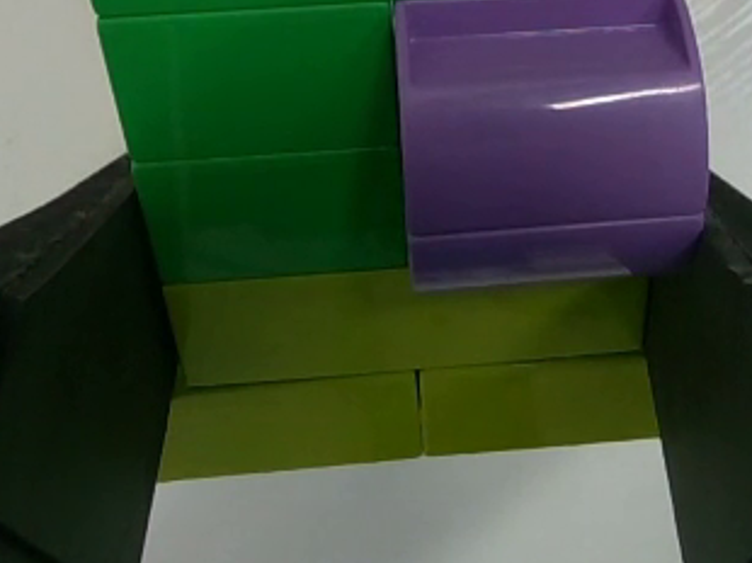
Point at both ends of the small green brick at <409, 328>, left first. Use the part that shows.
<164, 333> and <649, 322>
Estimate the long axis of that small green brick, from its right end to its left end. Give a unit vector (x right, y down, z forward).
(-1.00, 0.01, 0.02)
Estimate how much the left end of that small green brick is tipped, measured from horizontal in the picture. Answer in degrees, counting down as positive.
1
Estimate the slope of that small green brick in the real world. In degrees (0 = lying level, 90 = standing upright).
4 degrees
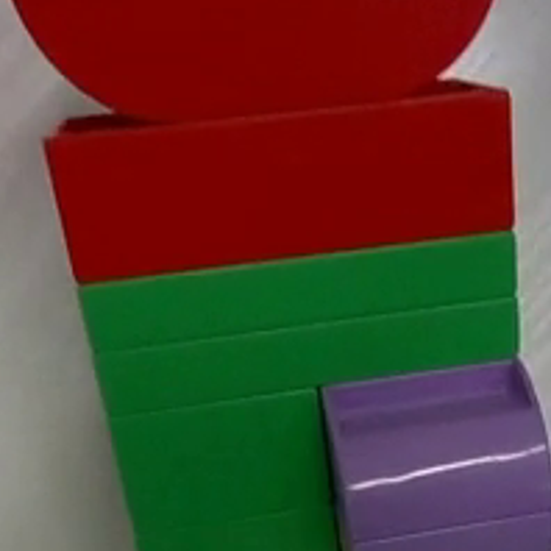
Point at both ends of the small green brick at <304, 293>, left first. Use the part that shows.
<84, 322> and <518, 265>
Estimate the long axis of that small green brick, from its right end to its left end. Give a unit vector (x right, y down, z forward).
(-0.99, 0.14, -0.08)
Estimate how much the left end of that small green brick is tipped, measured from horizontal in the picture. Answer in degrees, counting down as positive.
8
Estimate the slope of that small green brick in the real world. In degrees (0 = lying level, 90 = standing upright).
1 degree
